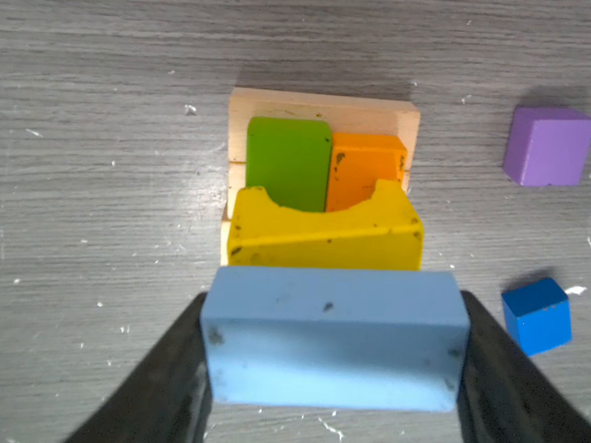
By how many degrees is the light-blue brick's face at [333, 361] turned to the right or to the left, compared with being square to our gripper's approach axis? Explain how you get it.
Normal (right, down, forward): (-0.13, 0.57, -0.81)
Fingers: (0.06, -0.68, 0.73)
Result: Left by 4 degrees.
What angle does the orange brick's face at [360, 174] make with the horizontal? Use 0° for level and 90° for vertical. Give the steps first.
Normal (right, down, forward): (0.02, 0.50, -0.87)
Up: (0.03, 0.57, -0.82)
Result: 5 degrees.
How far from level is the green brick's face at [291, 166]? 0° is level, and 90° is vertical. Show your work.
Normal (right, down, forward): (-0.02, 0.52, -0.85)
Up: (0.03, 0.57, -0.82)
Result: 4 degrees.
